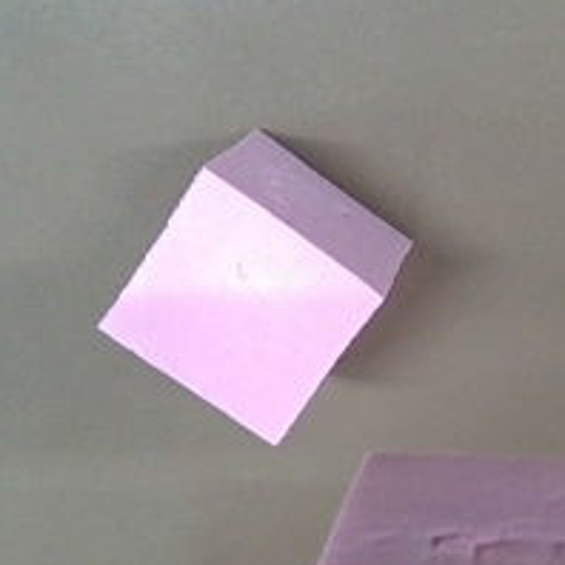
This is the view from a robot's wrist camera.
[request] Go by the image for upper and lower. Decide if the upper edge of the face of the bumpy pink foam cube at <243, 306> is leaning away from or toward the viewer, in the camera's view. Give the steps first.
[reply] Normal (right, down, forward): [-0.23, 0.30, -0.93]
Result: Toward
